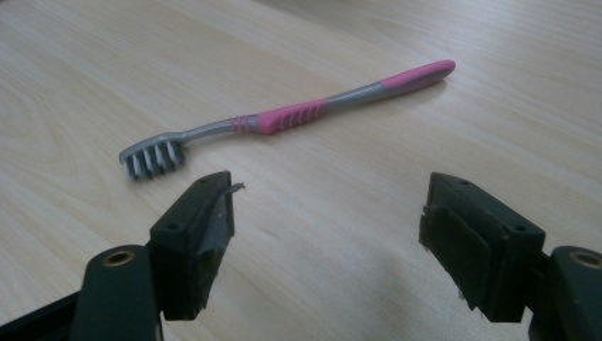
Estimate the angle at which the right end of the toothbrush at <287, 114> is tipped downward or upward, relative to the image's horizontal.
15 deg upward
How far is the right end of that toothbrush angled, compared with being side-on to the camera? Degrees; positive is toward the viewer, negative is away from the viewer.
-7
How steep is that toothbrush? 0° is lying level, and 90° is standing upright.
0 deg
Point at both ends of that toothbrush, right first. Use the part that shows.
<456, 71> and <119, 159>
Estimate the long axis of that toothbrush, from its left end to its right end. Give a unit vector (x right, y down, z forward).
[0.96, -0.27, 0.09]
